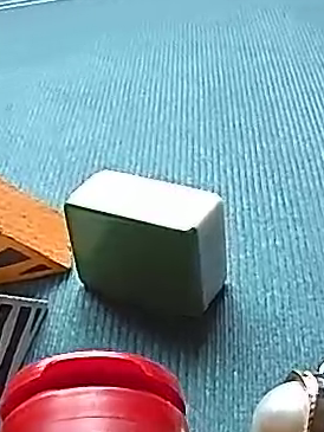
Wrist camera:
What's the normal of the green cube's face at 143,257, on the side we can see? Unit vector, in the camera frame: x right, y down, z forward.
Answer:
x=-0.46, y=0.51, z=-0.73
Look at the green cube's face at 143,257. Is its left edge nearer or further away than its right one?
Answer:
further away
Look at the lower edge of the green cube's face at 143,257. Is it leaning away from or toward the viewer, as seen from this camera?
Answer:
away
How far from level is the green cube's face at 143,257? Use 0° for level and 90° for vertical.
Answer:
88°
